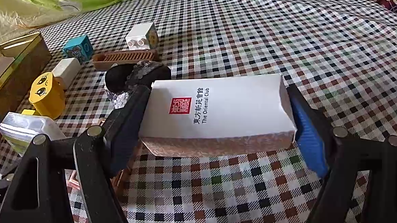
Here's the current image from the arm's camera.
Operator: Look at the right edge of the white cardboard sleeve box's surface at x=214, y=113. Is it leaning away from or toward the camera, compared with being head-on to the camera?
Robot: toward the camera
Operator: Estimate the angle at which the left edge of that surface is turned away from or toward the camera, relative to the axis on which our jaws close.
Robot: away from the camera by 8 degrees
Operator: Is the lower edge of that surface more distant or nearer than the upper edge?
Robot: nearer
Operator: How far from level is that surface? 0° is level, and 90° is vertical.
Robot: 5 degrees
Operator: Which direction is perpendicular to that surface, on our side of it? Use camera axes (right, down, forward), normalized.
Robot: [-0.19, -0.56, -0.80]
